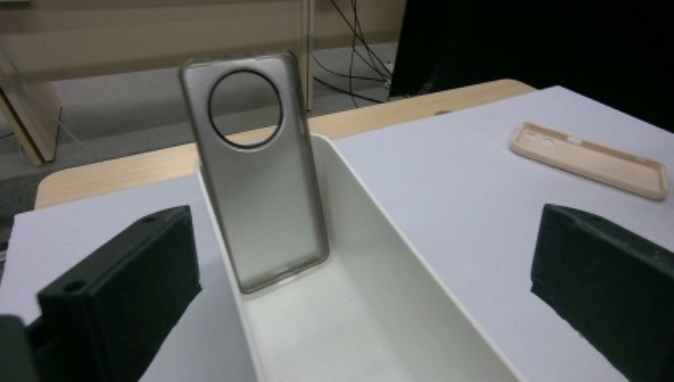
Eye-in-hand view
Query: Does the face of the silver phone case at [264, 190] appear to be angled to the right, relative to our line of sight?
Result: Yes
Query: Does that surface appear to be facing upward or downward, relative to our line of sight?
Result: Down
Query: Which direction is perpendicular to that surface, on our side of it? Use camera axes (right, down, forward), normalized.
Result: (0.53, 0.18, -0.83)
